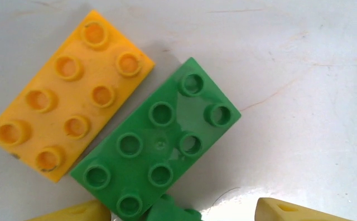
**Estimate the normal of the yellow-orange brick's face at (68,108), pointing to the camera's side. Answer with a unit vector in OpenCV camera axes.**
x=0.19, y=0.03, z=-0.98

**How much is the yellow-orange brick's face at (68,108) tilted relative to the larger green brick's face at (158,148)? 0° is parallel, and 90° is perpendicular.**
3 degrees

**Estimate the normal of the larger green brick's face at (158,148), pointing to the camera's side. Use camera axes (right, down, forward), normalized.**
x=0.23, y=0.02, z=-0.97

